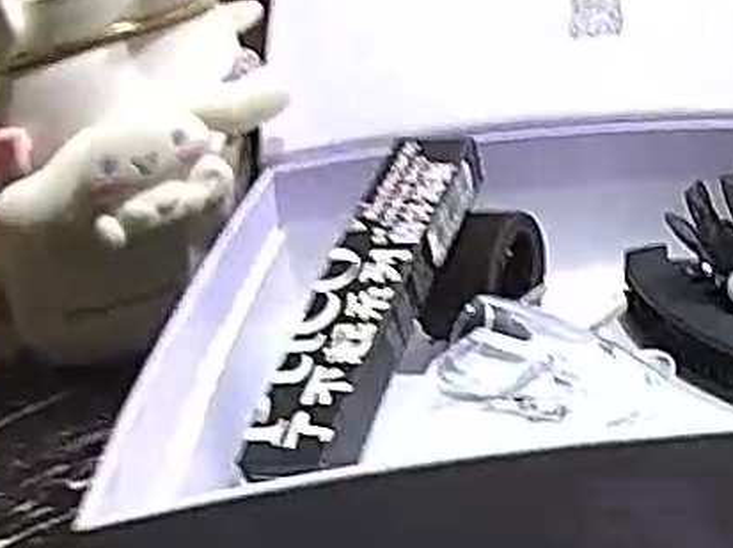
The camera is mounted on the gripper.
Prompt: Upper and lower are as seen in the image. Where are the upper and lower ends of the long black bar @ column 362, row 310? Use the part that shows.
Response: column 451, row 131 and column 287, row 497

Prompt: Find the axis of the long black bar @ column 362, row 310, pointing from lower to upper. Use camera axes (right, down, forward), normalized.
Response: [0.30, -0.72, 0.63]

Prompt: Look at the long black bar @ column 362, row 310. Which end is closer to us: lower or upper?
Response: The lower end

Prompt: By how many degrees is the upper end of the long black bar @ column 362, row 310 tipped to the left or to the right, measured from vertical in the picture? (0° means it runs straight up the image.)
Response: 24 degrees to the right

